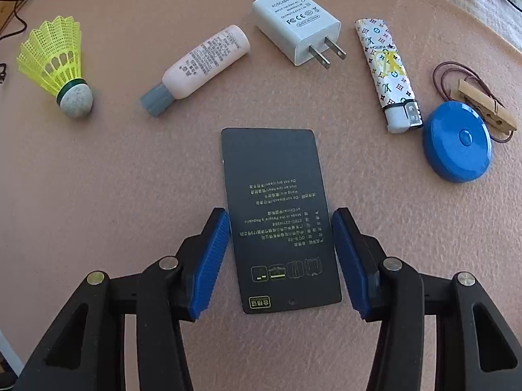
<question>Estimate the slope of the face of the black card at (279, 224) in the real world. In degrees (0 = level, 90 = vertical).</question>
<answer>0°.</answer>
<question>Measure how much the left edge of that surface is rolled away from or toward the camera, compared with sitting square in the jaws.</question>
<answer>Away by 1°.</answer>
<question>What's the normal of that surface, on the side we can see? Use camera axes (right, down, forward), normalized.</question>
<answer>x=-0.09, y=-0.13, z=-0.99</answer>
